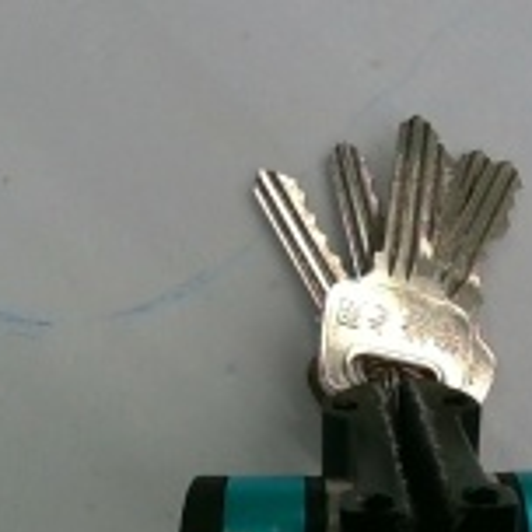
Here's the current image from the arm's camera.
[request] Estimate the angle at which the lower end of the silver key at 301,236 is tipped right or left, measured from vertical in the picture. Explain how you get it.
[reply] Ends: lower 336,300; upper 265,170
Result: right by 29°
